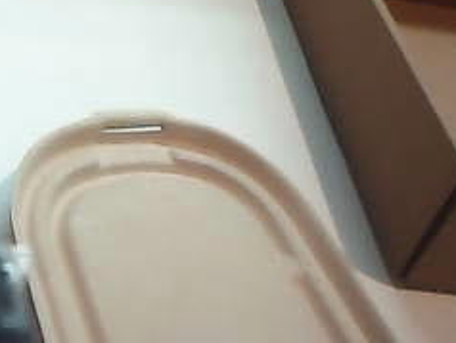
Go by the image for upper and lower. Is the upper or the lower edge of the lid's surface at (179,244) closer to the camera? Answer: lower
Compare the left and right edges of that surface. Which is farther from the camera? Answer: right
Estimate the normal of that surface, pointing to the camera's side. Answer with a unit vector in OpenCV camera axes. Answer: (0.33, -0.65, -0.68)
